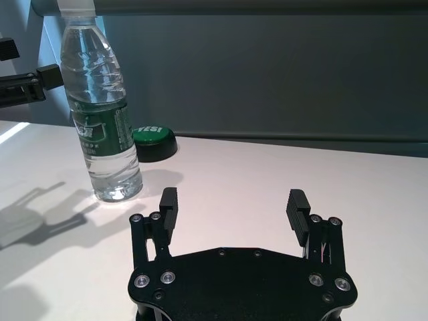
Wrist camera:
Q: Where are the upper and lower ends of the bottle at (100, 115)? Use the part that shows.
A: (78, 17) and (120, 200)
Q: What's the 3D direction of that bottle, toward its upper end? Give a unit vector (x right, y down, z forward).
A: (-0.03, -0.89, -0.45)
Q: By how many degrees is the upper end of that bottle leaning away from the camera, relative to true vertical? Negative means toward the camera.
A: 3
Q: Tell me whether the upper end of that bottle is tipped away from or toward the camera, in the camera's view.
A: toward
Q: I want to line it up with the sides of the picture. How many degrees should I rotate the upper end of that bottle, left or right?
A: turn it 13 degrees right
